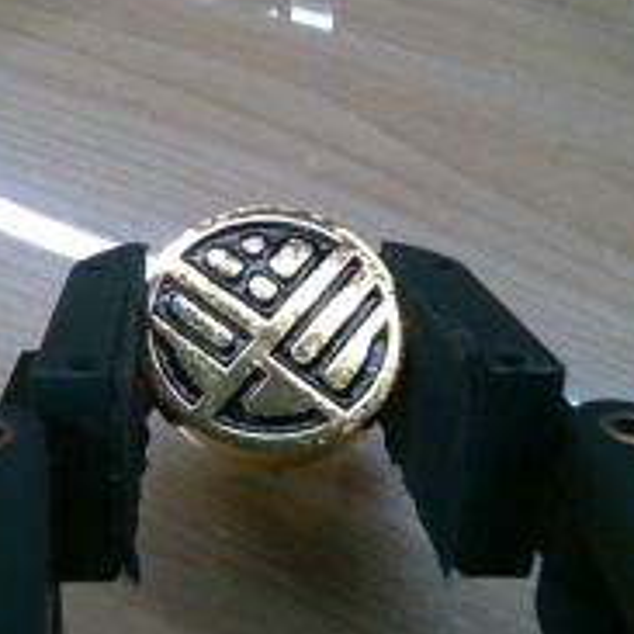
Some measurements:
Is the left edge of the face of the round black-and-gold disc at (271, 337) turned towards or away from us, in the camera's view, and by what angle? 0°.
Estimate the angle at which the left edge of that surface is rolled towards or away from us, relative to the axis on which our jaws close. Away from us by 6°.
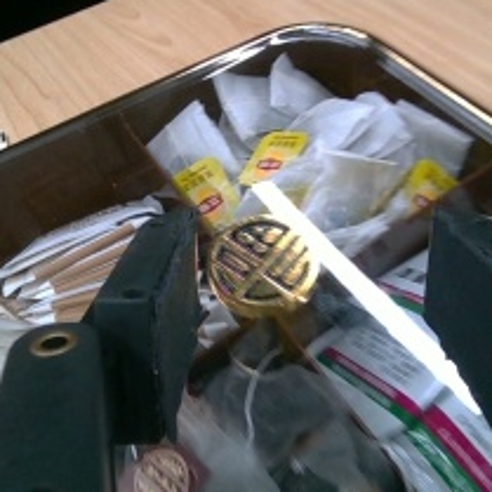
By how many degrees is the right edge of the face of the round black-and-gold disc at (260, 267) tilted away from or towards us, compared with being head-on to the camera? Towards us by 4°.
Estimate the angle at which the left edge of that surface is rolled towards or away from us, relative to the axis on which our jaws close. Away from us by 3°.
